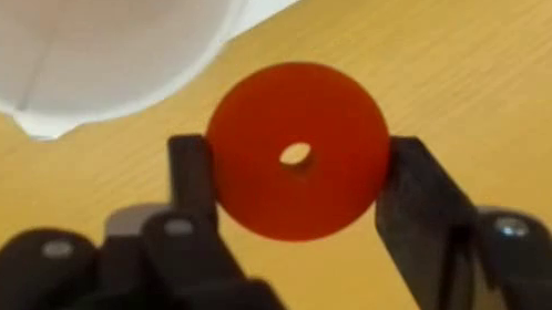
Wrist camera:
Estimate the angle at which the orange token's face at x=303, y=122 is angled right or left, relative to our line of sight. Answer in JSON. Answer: {"direction": "right", "degrees": 11}
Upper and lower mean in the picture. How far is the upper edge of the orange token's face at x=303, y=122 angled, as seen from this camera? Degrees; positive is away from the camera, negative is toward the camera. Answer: -14
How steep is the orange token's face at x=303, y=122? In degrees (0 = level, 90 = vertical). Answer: 20°
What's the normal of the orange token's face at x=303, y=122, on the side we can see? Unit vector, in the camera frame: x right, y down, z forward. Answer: (0.16, 0.28, -0.95)
